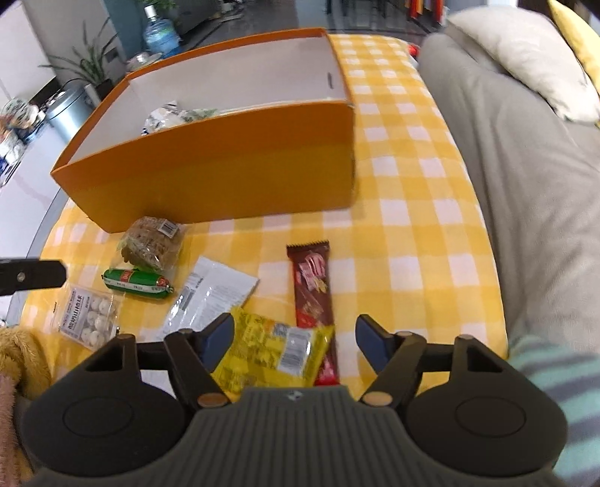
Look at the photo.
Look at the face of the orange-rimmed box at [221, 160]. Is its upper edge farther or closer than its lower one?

Closer

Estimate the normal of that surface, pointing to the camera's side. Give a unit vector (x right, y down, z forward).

(0.01, 0.84, -0.53)

